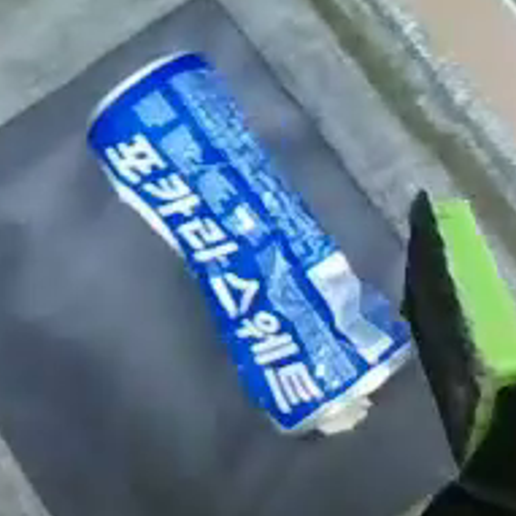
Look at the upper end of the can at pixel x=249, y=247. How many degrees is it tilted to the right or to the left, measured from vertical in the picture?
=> to the left by 35°
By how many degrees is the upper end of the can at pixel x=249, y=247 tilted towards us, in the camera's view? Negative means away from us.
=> -6
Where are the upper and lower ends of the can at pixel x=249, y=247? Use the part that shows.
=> x=130, y=77 and x=367, y=417
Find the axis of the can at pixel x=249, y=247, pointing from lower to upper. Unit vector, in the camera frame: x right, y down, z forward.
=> [-0.57, -0.82, 0.09]
